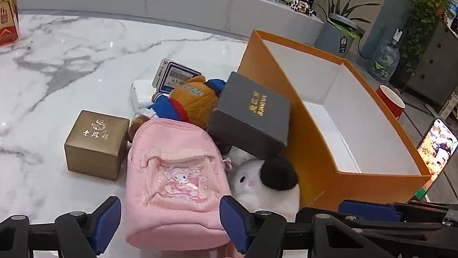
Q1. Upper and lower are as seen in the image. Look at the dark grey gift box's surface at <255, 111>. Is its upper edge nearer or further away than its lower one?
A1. Further away.

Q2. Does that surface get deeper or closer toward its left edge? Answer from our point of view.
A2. Closer.

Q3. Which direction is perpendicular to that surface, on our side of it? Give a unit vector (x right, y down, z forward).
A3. [0.39, -0.64, -0.66]

